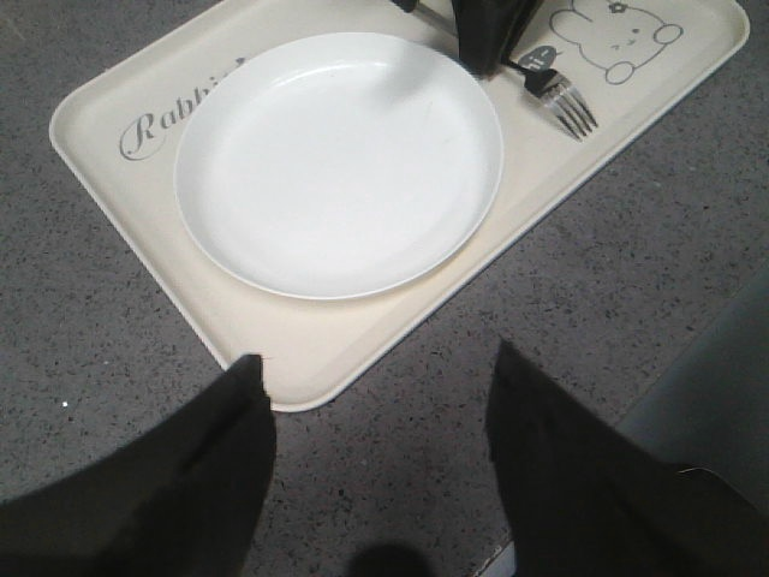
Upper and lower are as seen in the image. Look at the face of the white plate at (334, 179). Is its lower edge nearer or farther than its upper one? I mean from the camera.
nearer

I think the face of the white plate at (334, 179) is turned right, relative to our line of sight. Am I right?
nope

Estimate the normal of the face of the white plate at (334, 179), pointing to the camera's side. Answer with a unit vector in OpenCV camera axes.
x=-0.09, y=-0.42, z=-0.90

